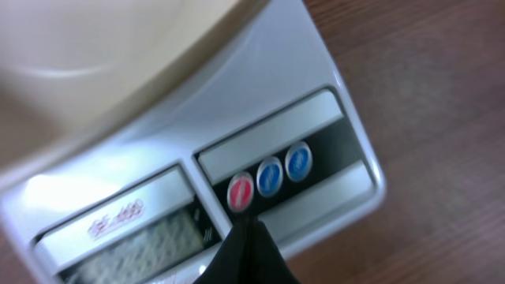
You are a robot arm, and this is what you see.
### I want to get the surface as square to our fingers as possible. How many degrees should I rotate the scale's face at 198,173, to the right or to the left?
Turn it 8° left.

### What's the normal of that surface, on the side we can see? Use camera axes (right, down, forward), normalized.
(0.12, 0.06, -0.99)

